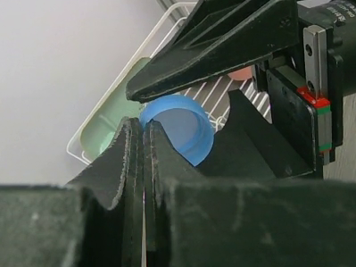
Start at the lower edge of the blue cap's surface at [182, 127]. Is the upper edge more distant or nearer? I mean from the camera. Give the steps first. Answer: Normal (right, down, forward): [0.19, 0.46, -0.87]
Result: nearer
